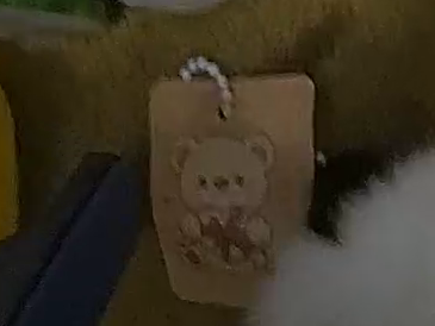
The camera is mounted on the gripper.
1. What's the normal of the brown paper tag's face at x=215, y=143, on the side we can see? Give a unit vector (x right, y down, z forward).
x=-0.51, y=0.08, z=-0.86
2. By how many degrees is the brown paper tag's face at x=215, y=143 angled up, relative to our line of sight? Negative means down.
-3
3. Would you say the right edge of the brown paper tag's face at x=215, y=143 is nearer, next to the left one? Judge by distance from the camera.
yes
